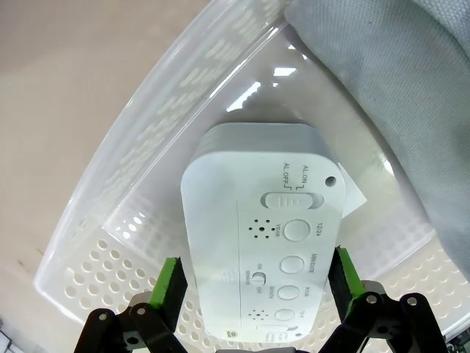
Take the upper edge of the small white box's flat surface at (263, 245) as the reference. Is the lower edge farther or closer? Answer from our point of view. farther
